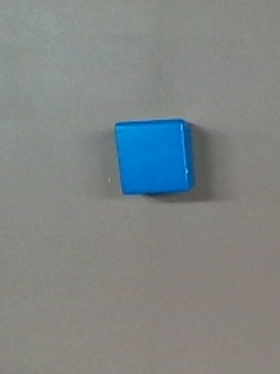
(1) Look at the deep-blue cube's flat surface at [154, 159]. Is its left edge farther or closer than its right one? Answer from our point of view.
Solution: Farther
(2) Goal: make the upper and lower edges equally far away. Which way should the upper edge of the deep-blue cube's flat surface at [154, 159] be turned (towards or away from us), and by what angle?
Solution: Turn it away from us by 4°
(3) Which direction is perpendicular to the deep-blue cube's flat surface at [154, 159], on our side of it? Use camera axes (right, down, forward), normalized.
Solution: [-0.18, 0.12, -0.98]
